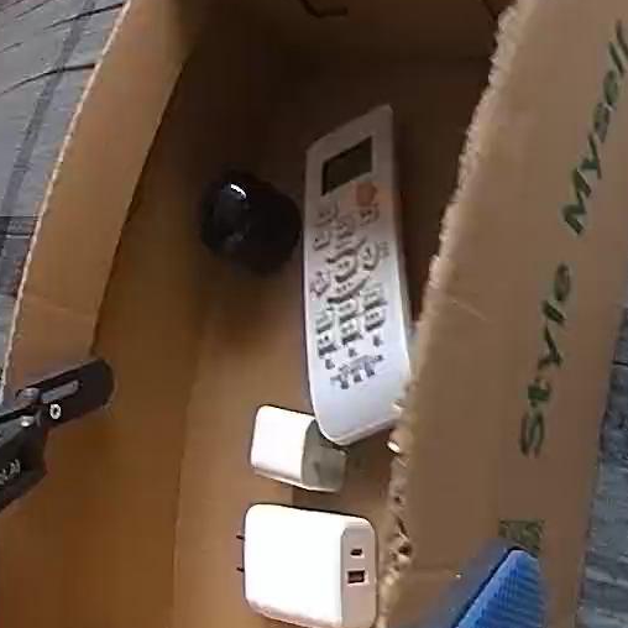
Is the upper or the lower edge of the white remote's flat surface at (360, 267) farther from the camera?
the upper edge
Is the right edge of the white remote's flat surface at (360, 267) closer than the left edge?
yes
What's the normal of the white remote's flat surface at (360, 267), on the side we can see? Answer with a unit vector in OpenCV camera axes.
[-0.65, -0.35, -0.67]
